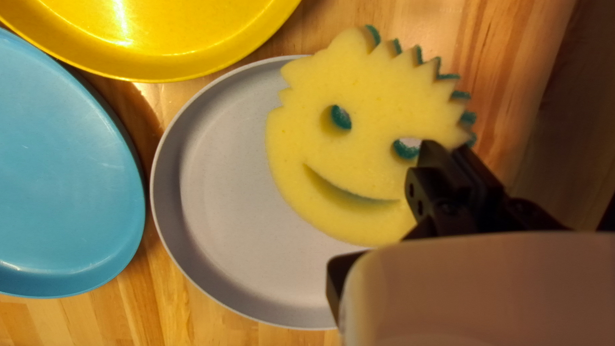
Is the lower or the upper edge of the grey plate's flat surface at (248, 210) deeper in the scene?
The lower edge
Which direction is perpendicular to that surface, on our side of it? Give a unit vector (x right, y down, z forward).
(-0.03, 0.43, -0.90)
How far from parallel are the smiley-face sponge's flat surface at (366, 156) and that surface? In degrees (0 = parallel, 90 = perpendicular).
15°
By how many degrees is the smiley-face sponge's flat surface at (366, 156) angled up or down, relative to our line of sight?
19° down
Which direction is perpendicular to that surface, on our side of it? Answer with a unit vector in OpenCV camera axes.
(-0.28, 0.37, -0.89)
